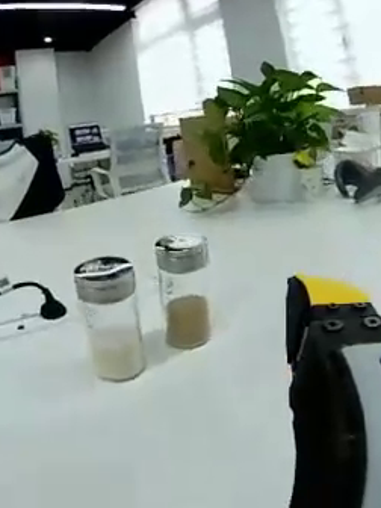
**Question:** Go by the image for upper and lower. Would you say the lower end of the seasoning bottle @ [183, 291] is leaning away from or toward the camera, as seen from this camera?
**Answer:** Away from the camera.

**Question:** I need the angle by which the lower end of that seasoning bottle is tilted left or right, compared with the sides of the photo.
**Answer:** Right by 8°.

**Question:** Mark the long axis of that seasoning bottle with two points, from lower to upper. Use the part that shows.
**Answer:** [191, 348] and [175, 234]

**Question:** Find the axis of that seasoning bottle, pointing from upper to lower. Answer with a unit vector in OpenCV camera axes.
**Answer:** x=0.13, y=0.90, z=0.42

